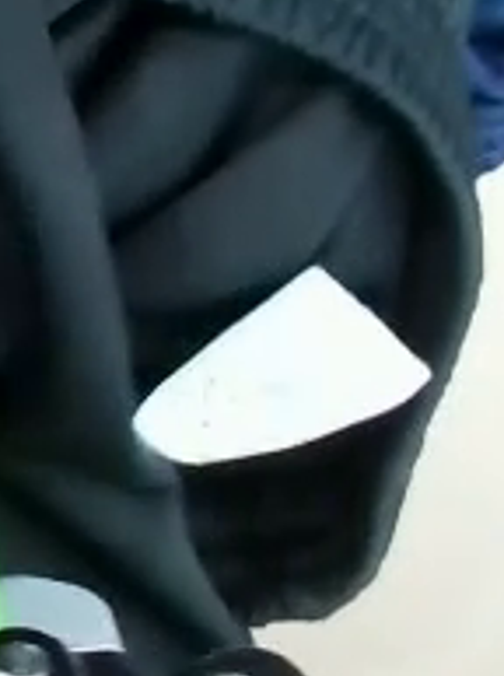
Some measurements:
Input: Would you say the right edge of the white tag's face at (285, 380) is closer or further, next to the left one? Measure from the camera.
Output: further
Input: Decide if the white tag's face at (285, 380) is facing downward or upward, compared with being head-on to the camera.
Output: down
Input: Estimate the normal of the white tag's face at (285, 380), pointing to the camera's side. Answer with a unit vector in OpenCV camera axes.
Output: (0.39, 0.46, -0.80)
